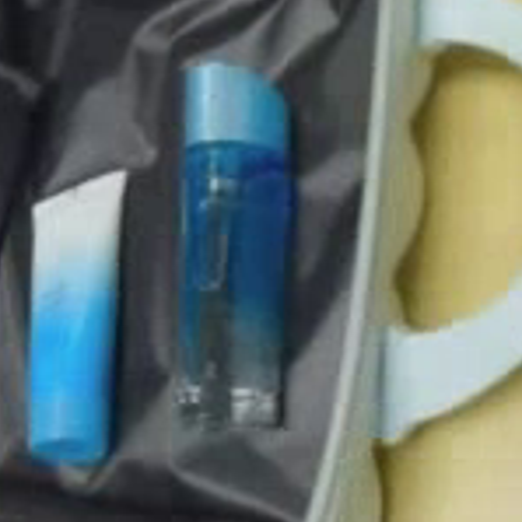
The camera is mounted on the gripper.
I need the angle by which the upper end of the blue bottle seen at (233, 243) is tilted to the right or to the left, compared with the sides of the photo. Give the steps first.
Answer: Ends: upper (233, 61); lower (231, 425)
Result: 0 degrees
